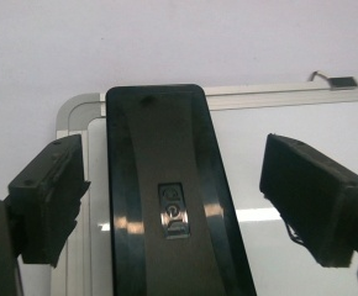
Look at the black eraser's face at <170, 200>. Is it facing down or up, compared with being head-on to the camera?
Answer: up
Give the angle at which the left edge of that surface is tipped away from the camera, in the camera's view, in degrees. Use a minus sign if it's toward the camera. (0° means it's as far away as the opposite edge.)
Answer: -7
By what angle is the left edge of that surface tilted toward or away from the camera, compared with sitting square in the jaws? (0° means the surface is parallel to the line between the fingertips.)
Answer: 2 degrees toward
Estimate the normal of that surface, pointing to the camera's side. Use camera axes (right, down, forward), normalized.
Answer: [0.14, -0.48, -0.86]
